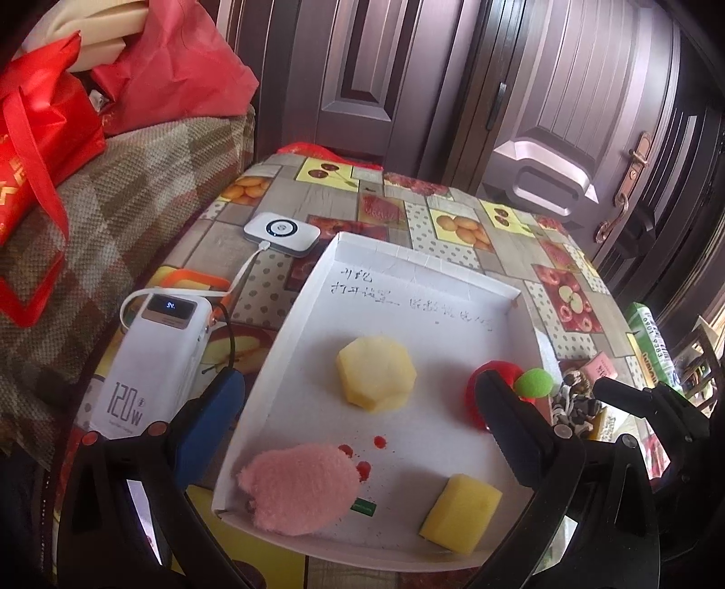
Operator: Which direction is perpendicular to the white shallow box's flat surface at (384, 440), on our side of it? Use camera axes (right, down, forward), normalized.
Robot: [0.20, -0.68, -0.71]
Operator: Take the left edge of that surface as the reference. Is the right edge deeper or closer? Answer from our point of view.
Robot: deeper
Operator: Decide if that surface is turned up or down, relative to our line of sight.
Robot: up
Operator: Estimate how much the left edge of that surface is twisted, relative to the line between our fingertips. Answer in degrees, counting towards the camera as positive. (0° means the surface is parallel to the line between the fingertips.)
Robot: 10
